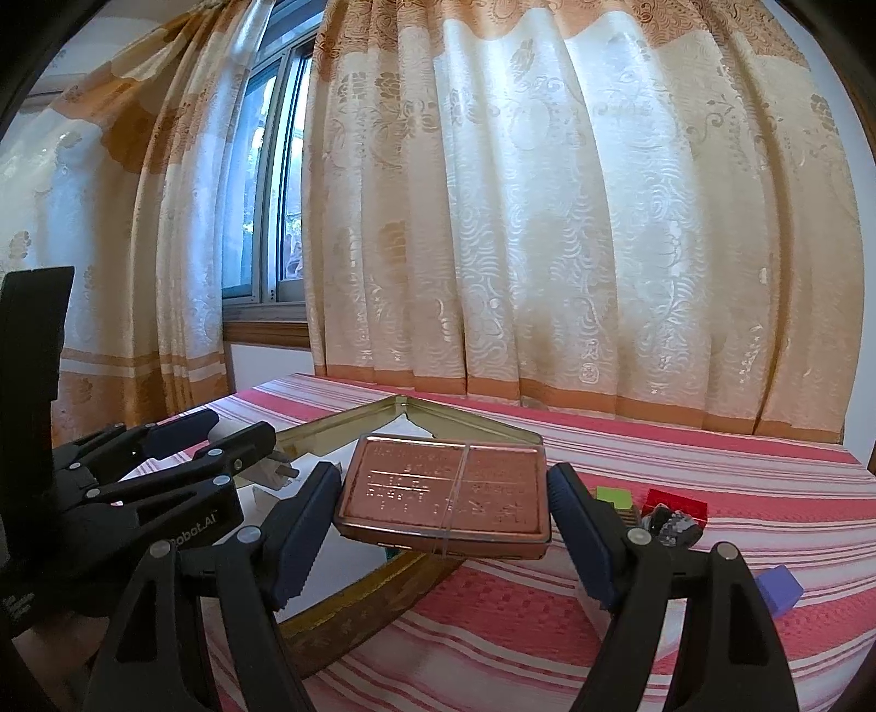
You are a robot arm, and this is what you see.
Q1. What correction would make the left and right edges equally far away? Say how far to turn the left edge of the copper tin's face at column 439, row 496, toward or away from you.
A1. turn it toward me by 2 deg

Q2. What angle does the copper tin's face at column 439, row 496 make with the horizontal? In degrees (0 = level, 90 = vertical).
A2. 23 deg

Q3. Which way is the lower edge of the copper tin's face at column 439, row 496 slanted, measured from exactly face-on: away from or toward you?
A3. toward me

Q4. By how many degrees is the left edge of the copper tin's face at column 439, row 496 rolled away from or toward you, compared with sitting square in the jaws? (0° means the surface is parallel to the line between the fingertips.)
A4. away from me by 2 deg

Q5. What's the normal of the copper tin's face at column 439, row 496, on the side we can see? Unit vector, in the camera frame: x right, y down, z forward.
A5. x=-0.03, y=-0.81, z=-0.58

